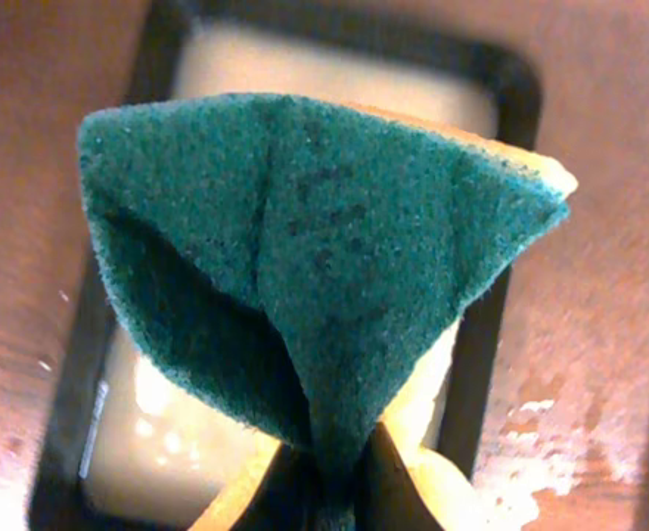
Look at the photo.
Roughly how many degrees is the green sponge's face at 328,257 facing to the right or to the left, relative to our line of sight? 4 degrees to the left
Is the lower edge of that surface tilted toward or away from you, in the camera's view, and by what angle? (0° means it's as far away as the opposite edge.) 2 degrees toward me
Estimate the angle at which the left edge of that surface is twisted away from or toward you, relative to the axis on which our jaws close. 3 degrees away from me
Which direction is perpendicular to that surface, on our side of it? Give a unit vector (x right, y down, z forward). x=-0.08, y=-0.03, z=-1.00
